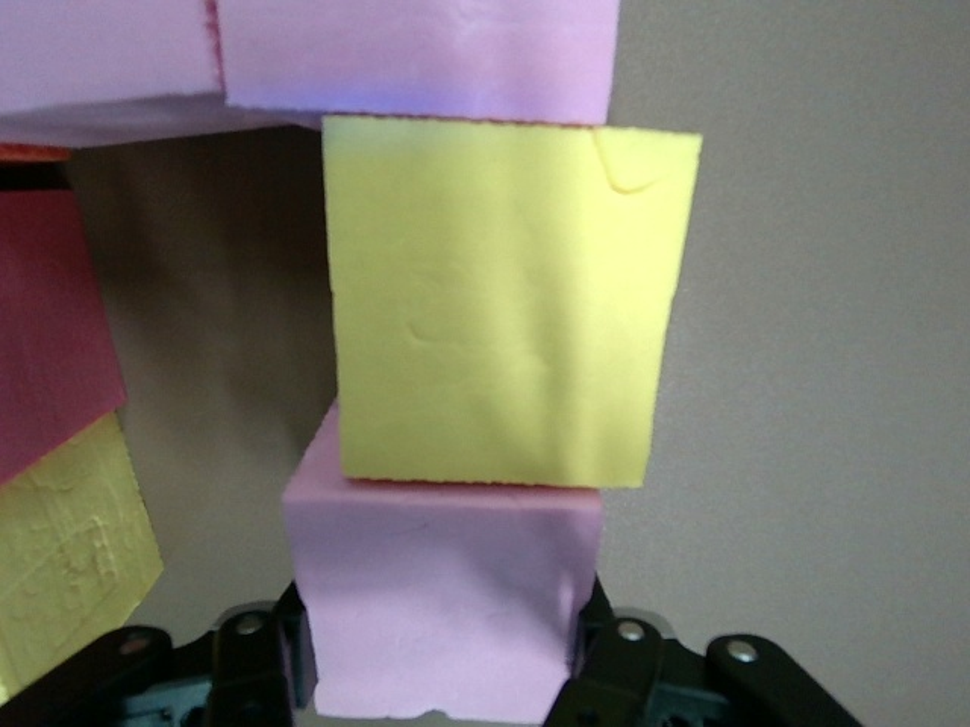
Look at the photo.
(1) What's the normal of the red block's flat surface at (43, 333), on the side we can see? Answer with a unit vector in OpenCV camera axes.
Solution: x=1.00, y=-0.07, z=0.02
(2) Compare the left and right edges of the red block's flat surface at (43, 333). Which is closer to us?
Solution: Left
